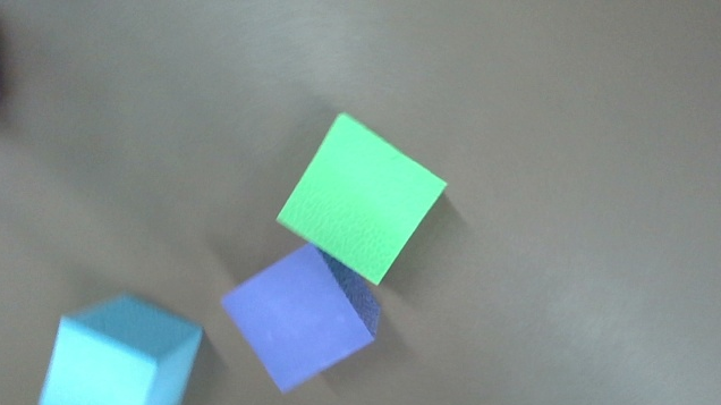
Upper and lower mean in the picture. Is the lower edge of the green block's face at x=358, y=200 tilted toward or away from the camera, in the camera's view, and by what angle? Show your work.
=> Normal (right, down, forward): (-0.09, 0.04, -0.99)
Result: away by 2°
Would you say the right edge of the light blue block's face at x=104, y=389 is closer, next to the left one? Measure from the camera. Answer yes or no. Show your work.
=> Normal (right, down, forward): (-0.08, 0.02, -1.00)
Result: yes
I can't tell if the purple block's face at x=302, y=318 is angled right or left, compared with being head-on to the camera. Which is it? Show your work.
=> Normal (right, down, forward): (-0.08, 0.04, -1.00)
Result: left
